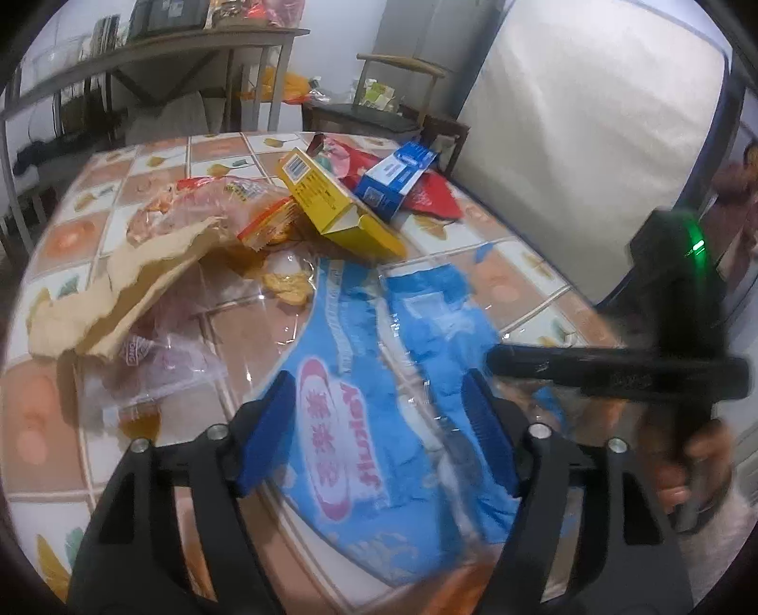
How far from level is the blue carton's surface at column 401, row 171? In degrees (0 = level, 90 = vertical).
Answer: 10 degrees.
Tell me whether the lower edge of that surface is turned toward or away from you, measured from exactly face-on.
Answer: Toward.
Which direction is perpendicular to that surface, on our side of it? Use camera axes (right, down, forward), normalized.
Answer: x=0.39, y=-0.57, z=-0.72
